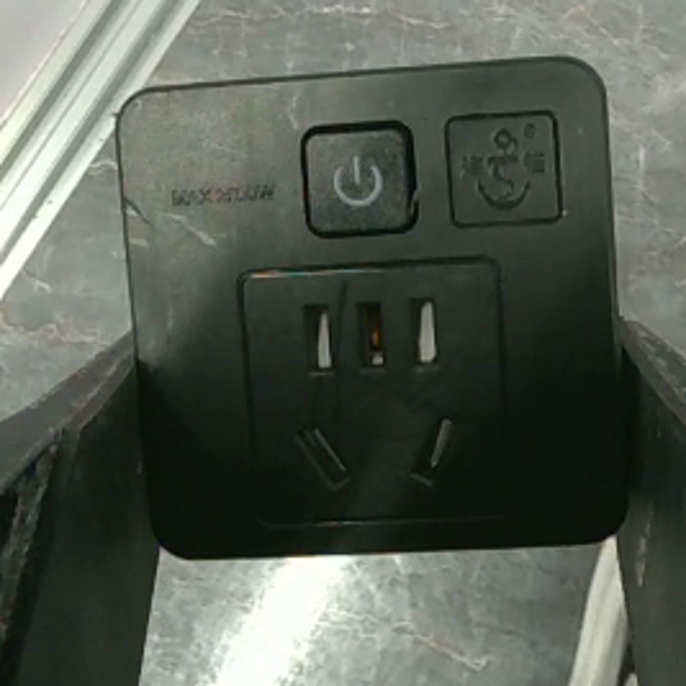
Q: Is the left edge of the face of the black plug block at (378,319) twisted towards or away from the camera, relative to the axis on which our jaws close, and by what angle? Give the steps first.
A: Normal (right, down, forward): x=-0.08, y=0.16, z=-0.98
Line between the fingertips: x=1.00, y=0.00, z=-0.06
Result: 1 degree away from the camera.
